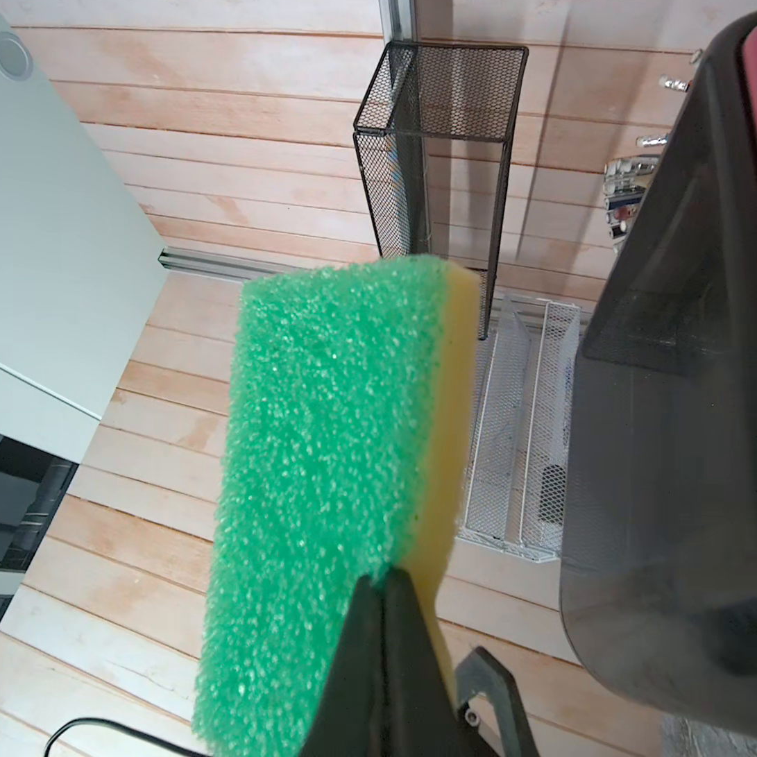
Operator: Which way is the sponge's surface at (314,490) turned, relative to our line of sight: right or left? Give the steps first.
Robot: Normal (right, down, forward): [-0.45, -0.18, -0.87]
Result: Left.
